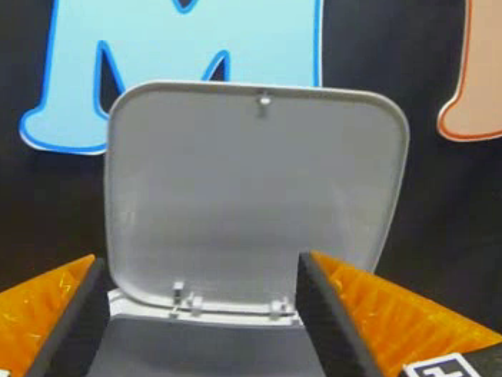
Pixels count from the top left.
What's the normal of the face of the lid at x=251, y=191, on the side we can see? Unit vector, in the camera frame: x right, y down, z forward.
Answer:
(0.05, 0.46, -0.89)
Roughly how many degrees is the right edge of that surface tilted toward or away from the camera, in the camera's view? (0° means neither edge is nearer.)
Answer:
Away from the camera by 3°.
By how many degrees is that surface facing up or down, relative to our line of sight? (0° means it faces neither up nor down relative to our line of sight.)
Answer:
Down by 28°.
